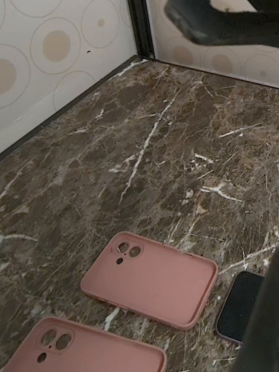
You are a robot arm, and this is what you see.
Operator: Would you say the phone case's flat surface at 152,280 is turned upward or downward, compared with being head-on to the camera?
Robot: Upward.
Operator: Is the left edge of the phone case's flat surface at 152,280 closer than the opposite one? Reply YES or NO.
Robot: NO
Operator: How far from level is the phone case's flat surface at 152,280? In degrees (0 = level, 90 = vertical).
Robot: 1°.
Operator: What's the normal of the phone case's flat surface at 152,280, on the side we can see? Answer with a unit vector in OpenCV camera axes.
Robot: [-0.20, -0.66, -0.73]
